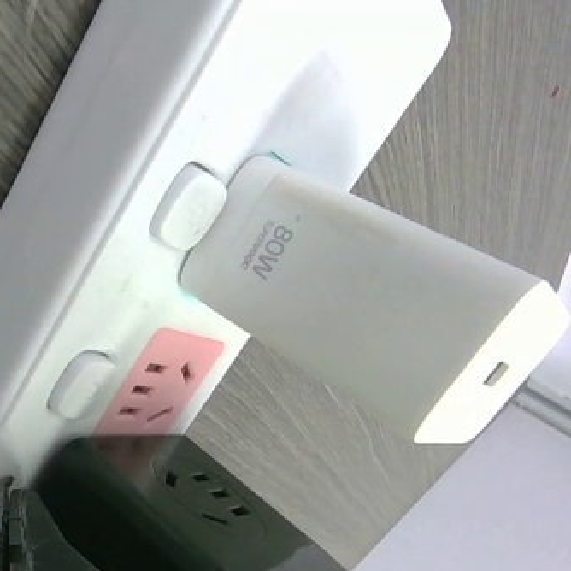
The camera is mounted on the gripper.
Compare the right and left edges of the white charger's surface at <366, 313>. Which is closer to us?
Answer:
the right edge
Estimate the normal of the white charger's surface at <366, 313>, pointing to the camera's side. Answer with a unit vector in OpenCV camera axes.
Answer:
x=-0.35, y=-0.08, z=-0.93
